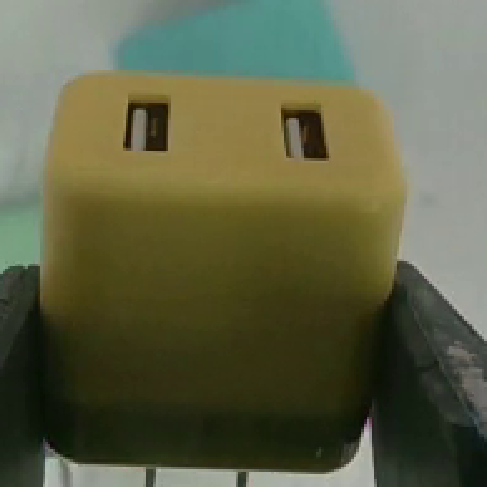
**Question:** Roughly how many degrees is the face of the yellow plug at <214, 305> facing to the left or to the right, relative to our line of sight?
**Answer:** 2 deg right.

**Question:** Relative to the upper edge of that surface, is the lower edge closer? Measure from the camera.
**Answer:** Nope.

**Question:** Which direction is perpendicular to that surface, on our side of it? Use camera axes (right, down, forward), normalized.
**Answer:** [0.06, 0.52, -0.85]

